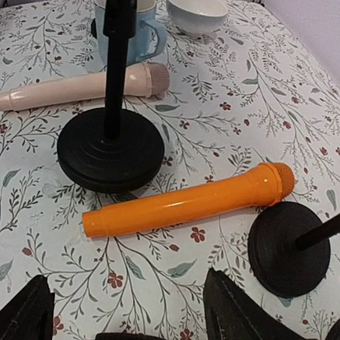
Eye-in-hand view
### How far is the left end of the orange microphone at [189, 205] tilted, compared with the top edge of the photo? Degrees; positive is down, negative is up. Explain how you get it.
Ends: left [83, 226]; right [294, 176]
Result: 13

